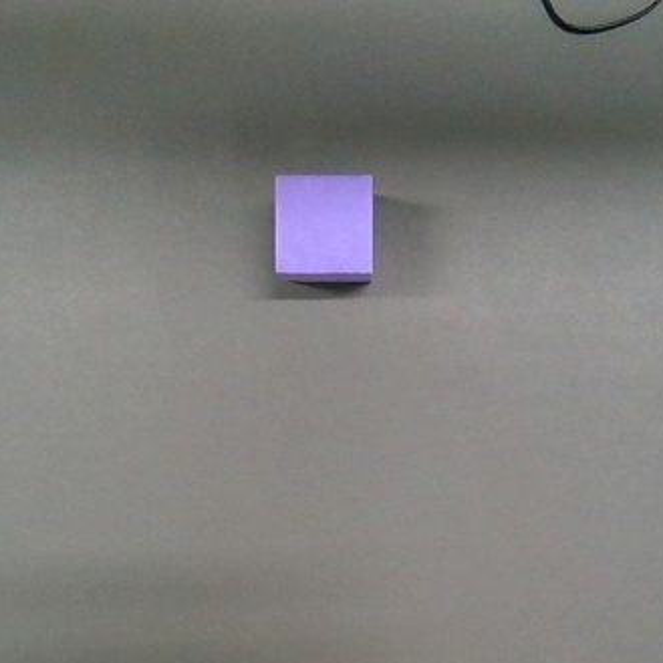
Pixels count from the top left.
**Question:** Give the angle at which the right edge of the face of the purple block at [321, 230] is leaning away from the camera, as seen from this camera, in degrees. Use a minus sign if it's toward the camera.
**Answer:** -4

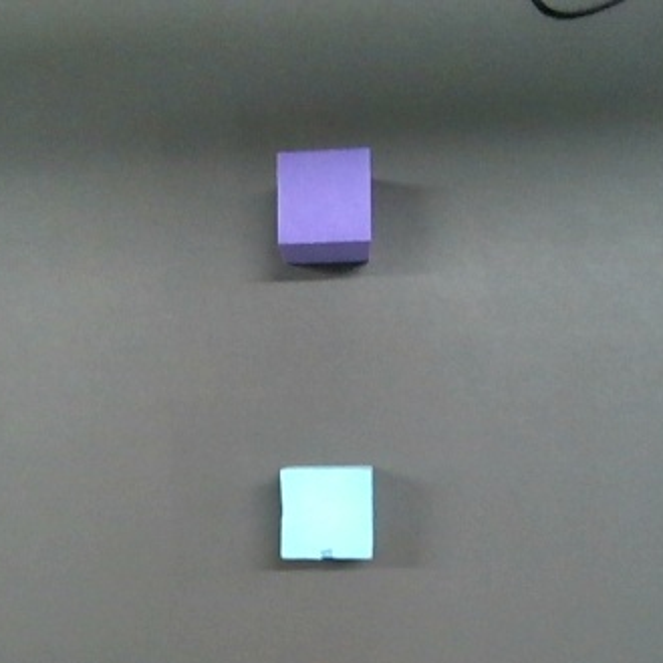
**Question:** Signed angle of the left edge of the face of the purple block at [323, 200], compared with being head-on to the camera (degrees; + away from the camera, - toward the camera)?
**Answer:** 3

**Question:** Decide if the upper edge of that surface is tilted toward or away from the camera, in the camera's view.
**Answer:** Away from the camera

